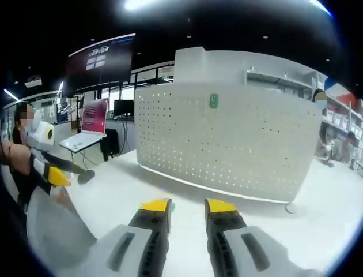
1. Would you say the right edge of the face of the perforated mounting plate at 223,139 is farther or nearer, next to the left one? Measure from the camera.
Nearer.
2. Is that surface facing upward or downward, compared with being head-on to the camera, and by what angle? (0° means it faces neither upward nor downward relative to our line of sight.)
Downward by 14 degrees.
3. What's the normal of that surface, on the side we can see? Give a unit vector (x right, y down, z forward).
(-0.46, 0.23, -0.86)
